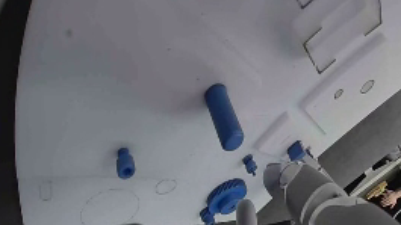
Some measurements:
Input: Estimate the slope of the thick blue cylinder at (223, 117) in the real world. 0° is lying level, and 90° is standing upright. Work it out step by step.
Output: Ends: lower (235, 148); upper (212, 86)
Axis, upper to lower (right, down, forward): [0.29, 0.70, -0.65]
Up: [0.31, 0.69, -0.65]
Result: 89 degrees
